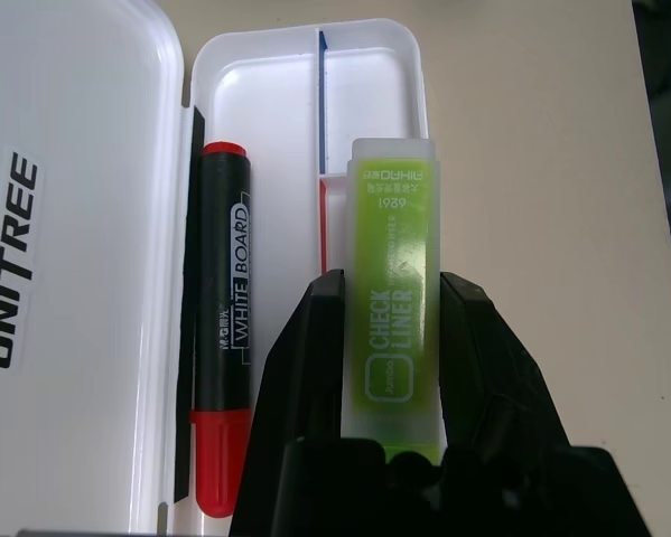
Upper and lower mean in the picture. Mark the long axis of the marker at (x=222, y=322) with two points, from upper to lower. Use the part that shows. (x=224, y=142) and (x=221, y=517)
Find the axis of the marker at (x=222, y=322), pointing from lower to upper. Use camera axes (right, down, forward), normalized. [-0.04, -0.98, 0.20]
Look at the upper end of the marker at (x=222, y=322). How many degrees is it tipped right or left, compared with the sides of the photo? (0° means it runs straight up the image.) 0°
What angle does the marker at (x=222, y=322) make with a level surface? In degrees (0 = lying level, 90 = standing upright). 1°
